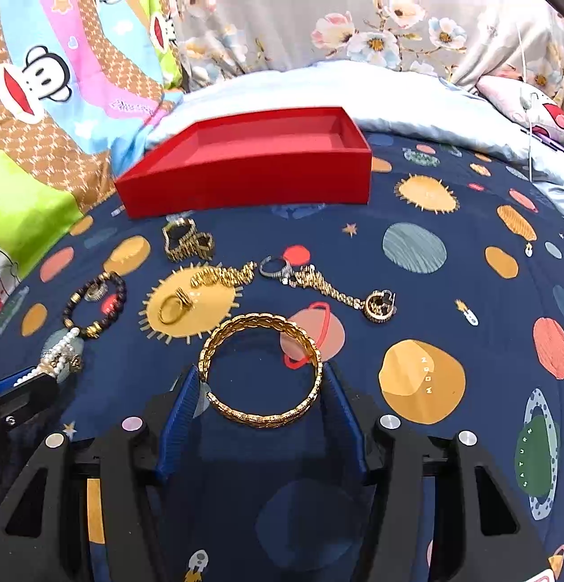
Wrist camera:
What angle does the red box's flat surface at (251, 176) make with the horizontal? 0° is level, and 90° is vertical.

90 degrees

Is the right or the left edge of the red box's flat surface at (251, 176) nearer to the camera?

right

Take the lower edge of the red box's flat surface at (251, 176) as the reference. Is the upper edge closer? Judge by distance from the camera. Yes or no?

yes

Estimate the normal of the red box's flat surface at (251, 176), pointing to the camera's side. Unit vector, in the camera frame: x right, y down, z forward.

x=-0.10, y=0.74, z=-0.66

